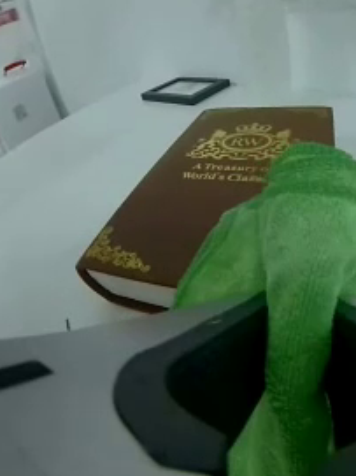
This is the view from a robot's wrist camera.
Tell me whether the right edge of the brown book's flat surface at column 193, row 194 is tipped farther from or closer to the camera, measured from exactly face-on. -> closer to the camera
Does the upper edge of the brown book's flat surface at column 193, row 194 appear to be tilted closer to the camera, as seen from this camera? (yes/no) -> no
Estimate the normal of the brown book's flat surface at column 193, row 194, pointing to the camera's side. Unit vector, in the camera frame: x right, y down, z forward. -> (-0.34, -0.64, -0.69)
